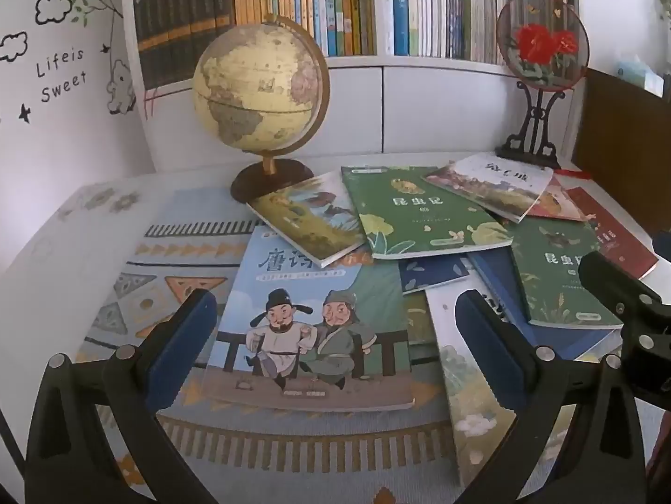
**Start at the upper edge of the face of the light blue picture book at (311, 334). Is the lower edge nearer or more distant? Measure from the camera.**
Nearer.

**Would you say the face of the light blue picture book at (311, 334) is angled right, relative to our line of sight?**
No.

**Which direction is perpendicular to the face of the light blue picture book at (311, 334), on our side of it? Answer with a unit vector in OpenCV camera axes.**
x=-0.14, y=-0.69, z=-0.71

